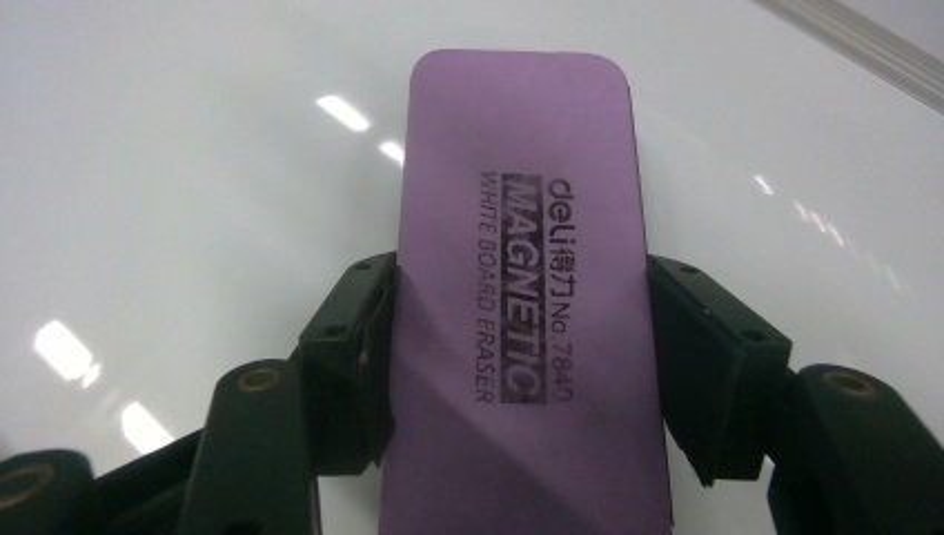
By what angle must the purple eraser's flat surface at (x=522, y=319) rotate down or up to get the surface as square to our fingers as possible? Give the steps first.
Normal (right, down, forward): (-0.01, -0.26, -0.97)
Fingers: (-0.01, -0.29, 0.96)
Result: Turn it down by 32 degrees
